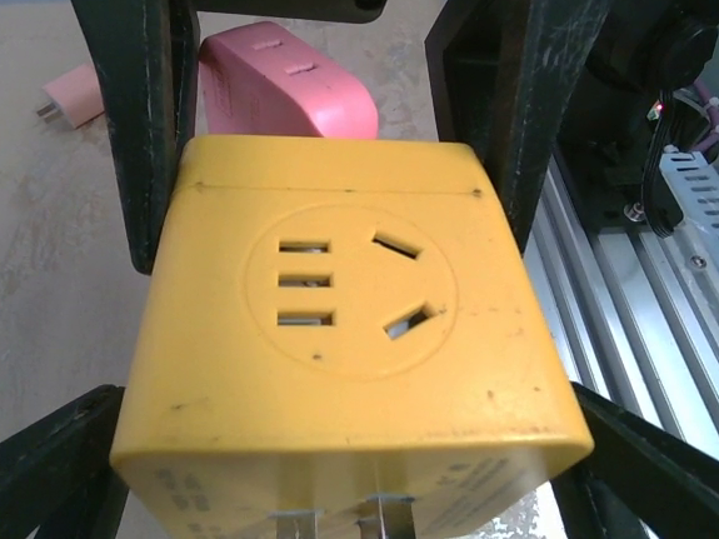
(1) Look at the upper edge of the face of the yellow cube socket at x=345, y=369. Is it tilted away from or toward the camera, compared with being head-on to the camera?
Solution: away
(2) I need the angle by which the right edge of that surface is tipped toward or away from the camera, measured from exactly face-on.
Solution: 7 deg away
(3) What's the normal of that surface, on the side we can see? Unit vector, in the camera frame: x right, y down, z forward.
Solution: (0.13, -0.60, -0.79)
